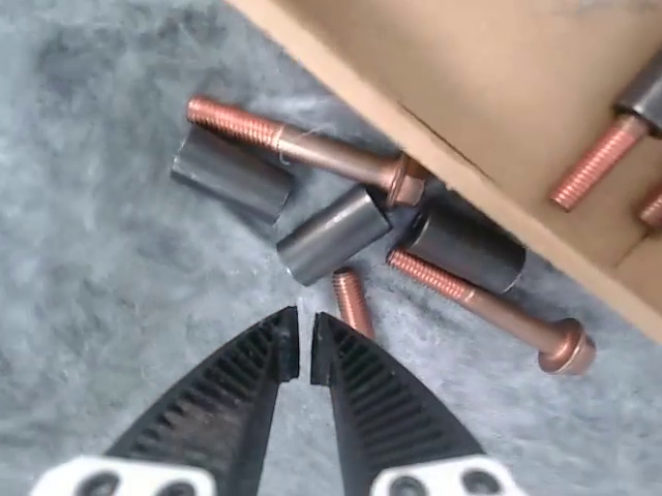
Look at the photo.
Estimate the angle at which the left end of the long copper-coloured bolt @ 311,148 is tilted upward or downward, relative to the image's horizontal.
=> 19 degrees up
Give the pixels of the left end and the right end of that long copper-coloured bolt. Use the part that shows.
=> 188,105 and 424,187
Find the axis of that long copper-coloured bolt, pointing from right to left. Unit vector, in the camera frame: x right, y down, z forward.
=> x=-0.94, y=-0.33, z=0.07
